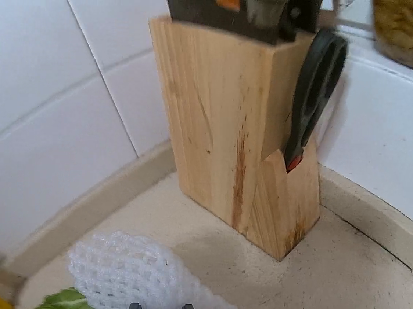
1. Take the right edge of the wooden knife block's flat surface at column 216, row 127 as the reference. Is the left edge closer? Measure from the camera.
no
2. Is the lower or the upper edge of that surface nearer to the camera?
upper
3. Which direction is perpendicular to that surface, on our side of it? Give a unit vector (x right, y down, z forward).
x=-0.68, y=0.52, z=-0.52
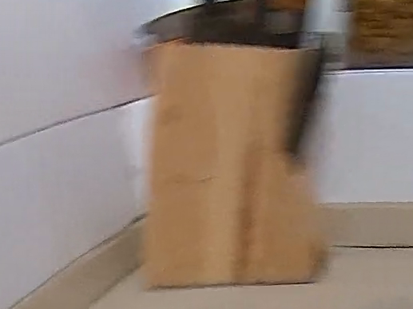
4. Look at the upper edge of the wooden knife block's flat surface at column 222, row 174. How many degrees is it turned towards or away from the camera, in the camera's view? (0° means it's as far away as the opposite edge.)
13° towards
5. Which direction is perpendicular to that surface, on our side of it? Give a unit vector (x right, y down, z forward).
x=-0.36, y=0.18, z=-0.91
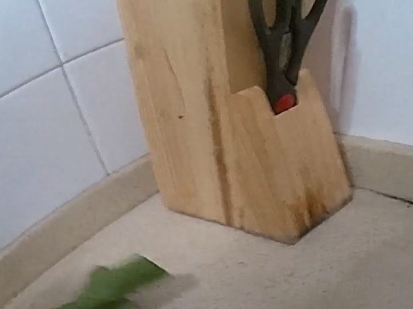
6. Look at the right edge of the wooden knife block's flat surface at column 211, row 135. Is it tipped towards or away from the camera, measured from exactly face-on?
towards
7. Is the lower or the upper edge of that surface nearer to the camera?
upper
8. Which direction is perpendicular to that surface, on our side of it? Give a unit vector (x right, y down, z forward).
x=-0.72, y=0.42, z=-0.55
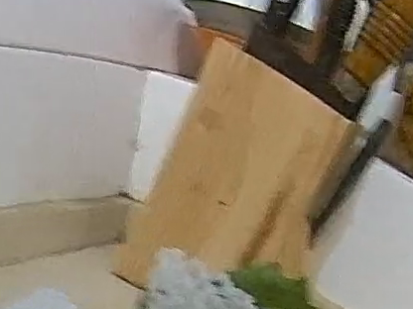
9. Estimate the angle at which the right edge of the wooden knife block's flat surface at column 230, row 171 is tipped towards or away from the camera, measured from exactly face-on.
18° towards
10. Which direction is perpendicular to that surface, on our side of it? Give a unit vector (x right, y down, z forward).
x=-0.35, y=0.02, z=-0.94
